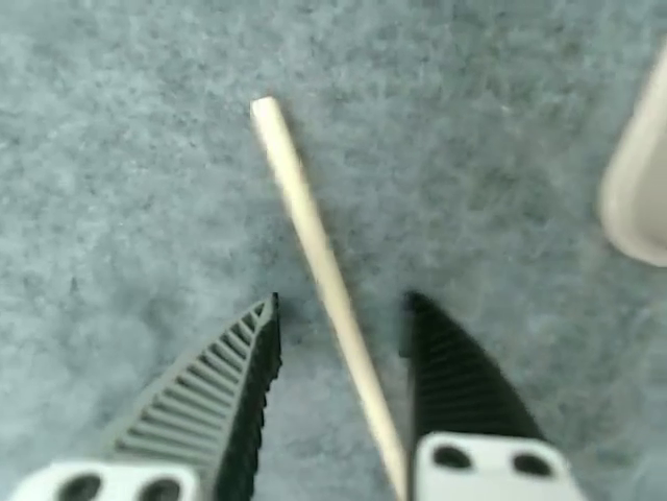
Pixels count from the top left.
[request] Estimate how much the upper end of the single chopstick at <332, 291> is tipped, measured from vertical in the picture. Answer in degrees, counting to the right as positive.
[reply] -20
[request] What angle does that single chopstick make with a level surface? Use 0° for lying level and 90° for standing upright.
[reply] 0 degrees
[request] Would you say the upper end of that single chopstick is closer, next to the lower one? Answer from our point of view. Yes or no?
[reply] yes
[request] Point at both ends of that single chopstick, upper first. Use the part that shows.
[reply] <261, 97> and <409, 499>
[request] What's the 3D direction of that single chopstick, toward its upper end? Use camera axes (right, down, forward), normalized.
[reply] x=-0.33, y=-0.92, z=-0.18
